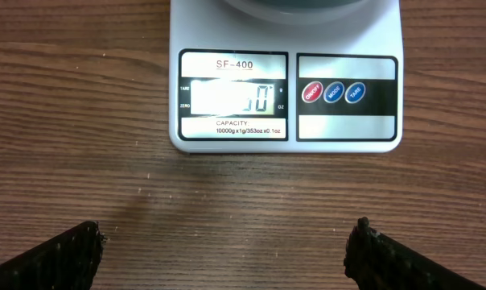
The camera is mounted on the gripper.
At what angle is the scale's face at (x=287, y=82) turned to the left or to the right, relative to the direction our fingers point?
Right by 5°
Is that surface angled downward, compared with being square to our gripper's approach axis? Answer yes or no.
No
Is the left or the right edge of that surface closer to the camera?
Left
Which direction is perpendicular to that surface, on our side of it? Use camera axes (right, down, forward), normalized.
x=0.13, y=-0.01, z=-0.99
